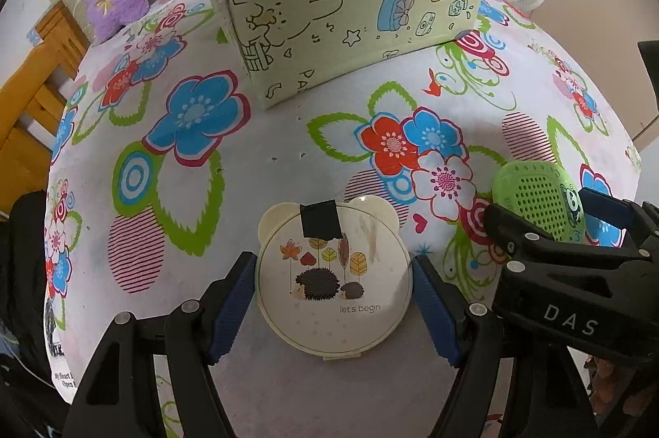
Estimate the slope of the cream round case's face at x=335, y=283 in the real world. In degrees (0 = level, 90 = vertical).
2°
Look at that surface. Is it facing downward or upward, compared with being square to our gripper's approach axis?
up
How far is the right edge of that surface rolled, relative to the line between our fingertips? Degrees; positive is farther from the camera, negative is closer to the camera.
0
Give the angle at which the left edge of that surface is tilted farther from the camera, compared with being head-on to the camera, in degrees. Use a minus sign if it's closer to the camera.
-2
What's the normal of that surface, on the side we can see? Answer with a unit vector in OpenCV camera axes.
x=0.01, y=-0.26, z=-0.97
